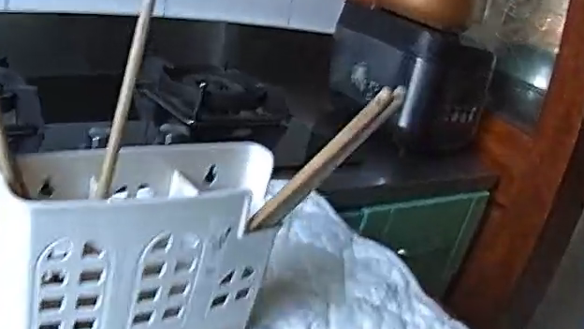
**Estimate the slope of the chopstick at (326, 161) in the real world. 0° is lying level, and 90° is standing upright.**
61 degrees

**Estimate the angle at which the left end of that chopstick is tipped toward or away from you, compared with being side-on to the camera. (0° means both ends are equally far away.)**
Away by 26 degrees

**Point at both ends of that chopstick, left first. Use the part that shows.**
(248, 234) and (401, 86)

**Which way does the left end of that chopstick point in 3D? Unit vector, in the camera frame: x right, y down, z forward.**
(-0.64, 0.62, 0.46)

